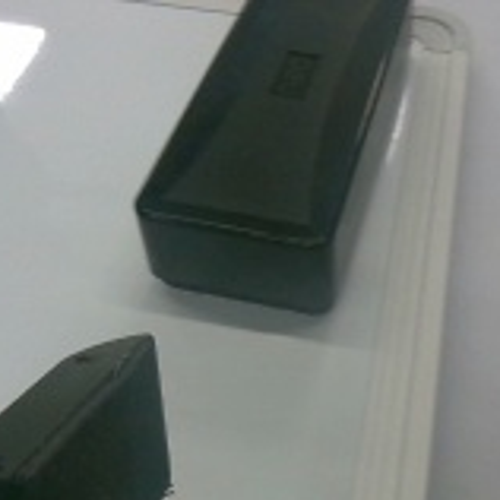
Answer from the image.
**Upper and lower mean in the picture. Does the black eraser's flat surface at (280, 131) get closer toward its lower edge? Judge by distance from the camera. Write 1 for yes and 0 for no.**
1

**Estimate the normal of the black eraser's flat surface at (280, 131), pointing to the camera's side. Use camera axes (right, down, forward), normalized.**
[-0.08, -0.67, -0.74]

